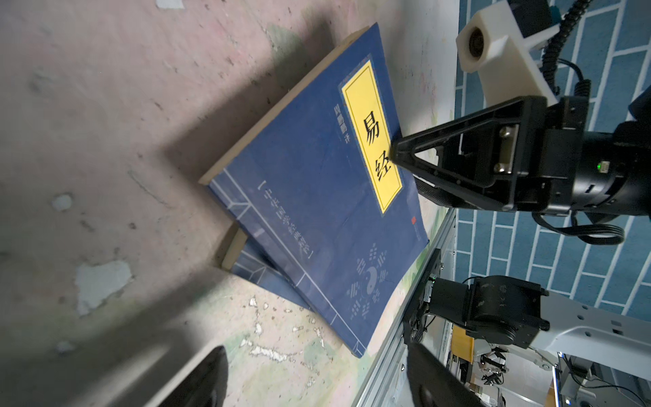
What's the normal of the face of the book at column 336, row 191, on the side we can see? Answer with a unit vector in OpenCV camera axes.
(0.73, 0.10, -0.67)
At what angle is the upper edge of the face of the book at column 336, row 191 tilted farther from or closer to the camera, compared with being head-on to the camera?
Closer to the camera by 6 deg.
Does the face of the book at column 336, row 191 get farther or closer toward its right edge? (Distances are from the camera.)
Farther.
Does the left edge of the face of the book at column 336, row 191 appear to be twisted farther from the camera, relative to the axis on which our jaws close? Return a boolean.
False
